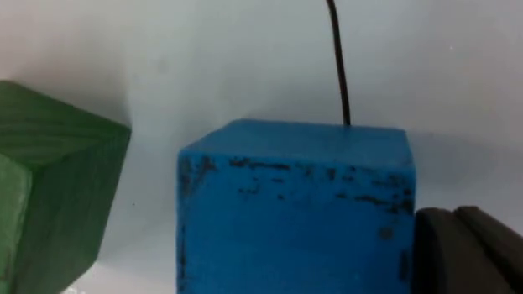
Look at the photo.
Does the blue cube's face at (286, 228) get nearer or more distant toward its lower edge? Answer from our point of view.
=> more distant
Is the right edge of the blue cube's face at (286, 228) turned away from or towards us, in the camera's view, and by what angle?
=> 11 degrees towards
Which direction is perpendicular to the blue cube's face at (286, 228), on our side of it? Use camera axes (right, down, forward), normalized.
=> (-0.22, 0.11, -0.97)
